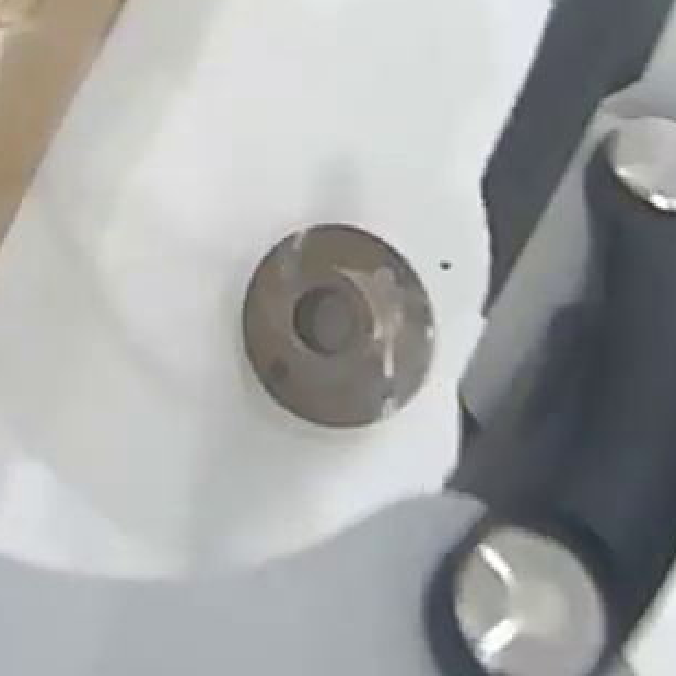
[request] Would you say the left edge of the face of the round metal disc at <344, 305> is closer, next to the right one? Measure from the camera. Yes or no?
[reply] no
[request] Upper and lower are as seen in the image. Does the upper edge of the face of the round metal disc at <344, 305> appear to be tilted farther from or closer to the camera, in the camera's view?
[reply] farther
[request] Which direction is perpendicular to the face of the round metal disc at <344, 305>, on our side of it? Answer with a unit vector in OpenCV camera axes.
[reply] [-0.24, -0.12, -0.96]
